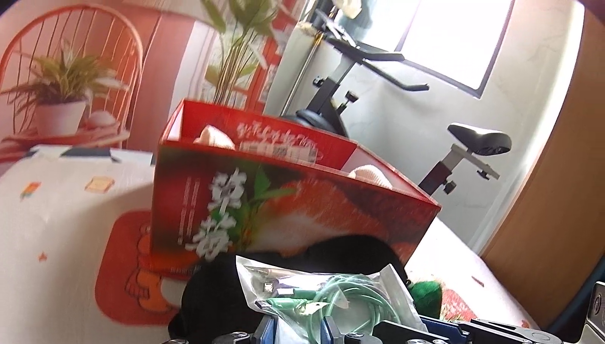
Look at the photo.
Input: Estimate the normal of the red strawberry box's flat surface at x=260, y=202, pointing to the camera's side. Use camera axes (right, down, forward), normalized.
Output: (0.30, 0.38, -0.88)
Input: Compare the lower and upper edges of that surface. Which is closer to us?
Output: upper
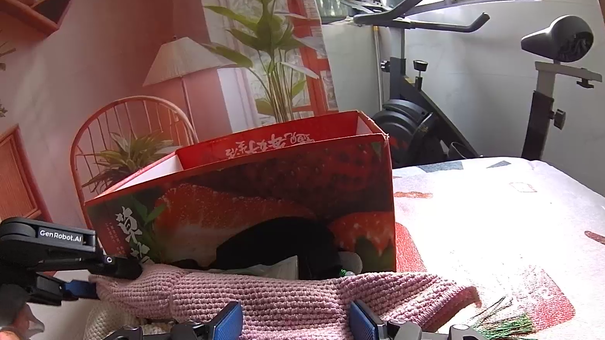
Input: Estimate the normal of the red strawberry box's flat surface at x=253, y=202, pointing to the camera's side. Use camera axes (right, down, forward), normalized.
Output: (-0.12, 0.27, -0.96)
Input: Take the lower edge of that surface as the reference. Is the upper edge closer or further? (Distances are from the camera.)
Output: closer
